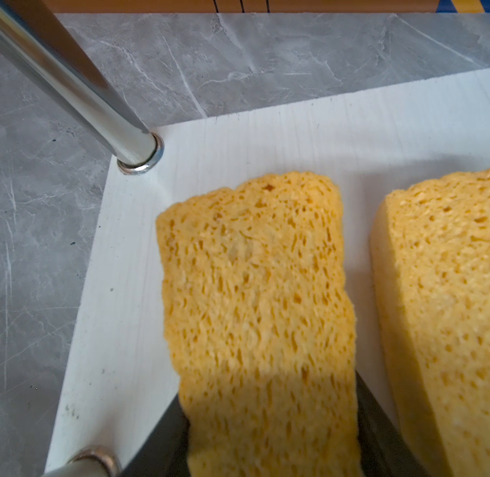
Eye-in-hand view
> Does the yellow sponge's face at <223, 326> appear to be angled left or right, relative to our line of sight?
Left.
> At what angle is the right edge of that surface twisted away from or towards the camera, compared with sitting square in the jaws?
2° towards the camera.
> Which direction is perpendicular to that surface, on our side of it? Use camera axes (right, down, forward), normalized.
x=-0.16, y=-0.18, z=-0.97
